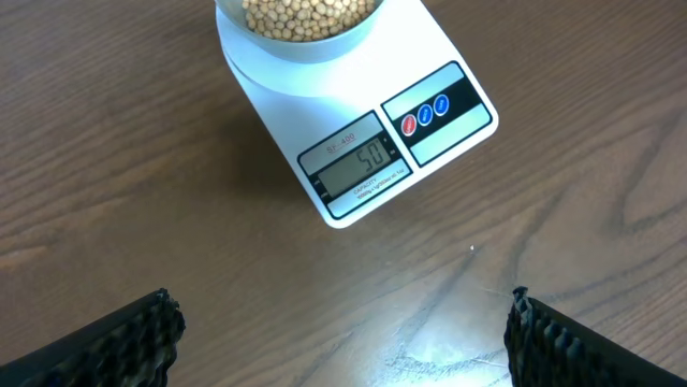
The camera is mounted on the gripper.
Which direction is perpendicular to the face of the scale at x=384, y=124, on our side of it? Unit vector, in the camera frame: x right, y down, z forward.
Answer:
[0.02, -0.06, -1.00]
